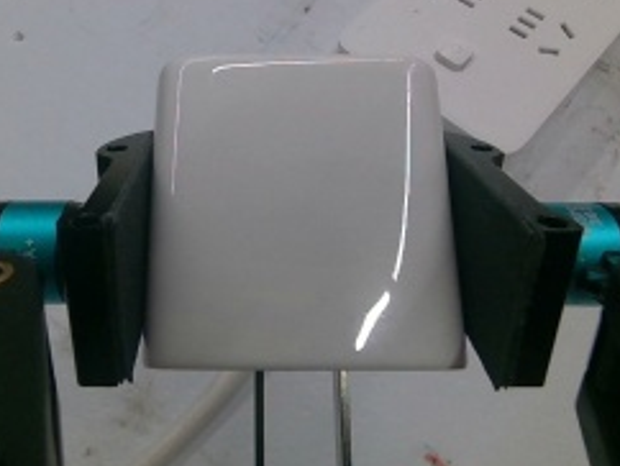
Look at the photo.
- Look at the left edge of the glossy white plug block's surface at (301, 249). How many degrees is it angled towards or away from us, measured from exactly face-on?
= towards us by 3°
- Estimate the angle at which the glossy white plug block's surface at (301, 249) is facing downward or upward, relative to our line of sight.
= upward by 3°
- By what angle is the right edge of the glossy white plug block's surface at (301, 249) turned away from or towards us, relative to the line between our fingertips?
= towards us by 3°
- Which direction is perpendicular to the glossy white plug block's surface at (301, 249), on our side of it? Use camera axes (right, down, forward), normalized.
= [0.06, -0.09, -0.99]
